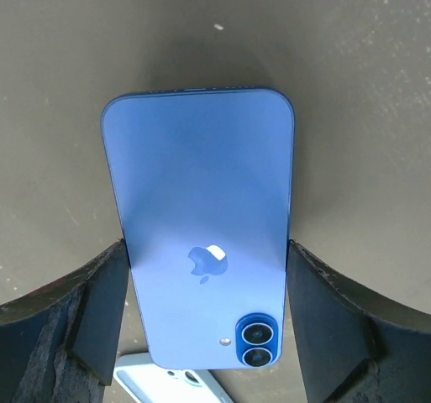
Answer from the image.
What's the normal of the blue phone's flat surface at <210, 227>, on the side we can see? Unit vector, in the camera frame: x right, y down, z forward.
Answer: x=-0.01, y=0.44, z=-0.90
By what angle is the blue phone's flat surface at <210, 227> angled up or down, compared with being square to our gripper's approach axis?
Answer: 24 degrees up
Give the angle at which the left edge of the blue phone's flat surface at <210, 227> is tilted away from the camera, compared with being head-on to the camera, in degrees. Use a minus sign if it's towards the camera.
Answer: 2
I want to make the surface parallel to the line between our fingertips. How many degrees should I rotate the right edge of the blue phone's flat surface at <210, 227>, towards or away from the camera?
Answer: turn it 1 degree away from the camera
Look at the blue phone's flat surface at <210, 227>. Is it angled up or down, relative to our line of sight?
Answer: down
